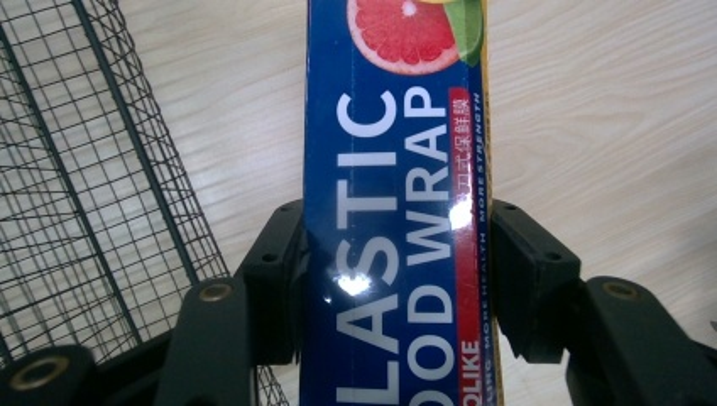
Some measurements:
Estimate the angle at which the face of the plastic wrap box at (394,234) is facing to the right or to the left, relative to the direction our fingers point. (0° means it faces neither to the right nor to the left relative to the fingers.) Left by 7 deg.
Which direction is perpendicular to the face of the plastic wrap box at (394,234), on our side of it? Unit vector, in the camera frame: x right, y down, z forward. x=-0.11, y=-0.15, z=-0.98
